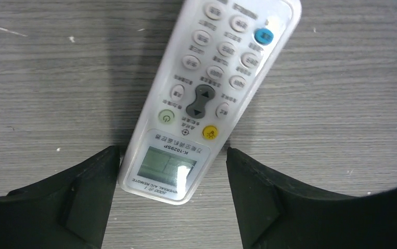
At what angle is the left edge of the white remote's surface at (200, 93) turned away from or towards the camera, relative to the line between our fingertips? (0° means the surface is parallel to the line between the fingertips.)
towards by 4°
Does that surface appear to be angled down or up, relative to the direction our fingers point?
up
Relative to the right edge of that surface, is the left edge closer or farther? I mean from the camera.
closer
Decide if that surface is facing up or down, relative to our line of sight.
down
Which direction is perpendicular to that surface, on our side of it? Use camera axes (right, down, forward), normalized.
(0.16, 0.47, -0.87)
